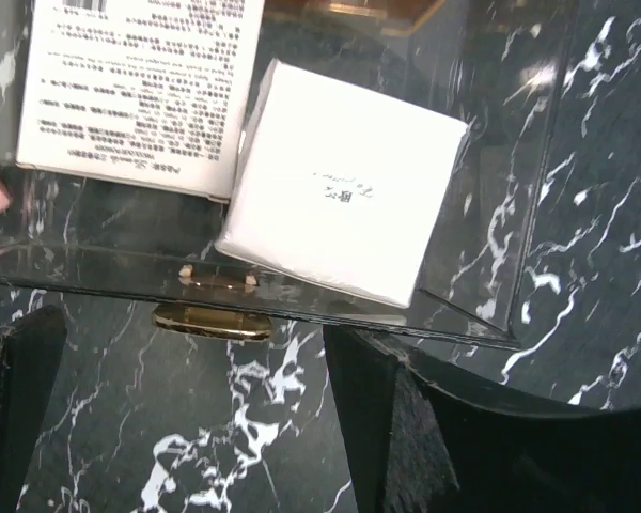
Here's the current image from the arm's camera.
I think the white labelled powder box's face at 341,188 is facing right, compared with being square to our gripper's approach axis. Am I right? nope
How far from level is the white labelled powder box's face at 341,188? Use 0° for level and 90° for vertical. 6 deg
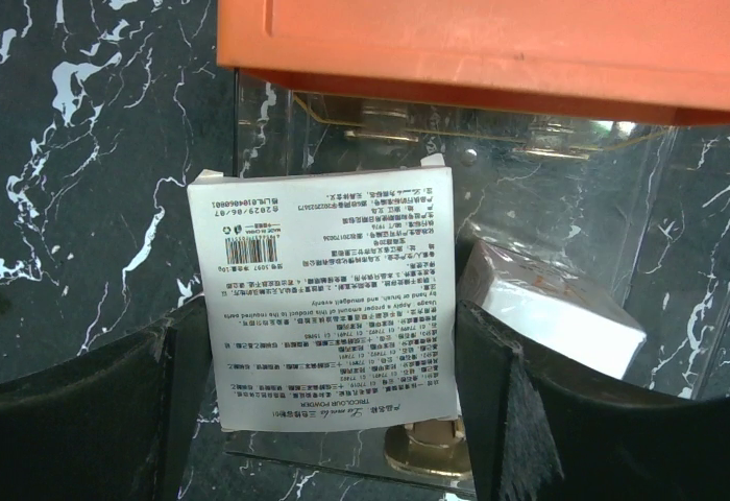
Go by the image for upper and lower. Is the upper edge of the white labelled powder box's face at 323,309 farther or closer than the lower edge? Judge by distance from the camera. closer
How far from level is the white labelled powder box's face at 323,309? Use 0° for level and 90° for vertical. 11 deg
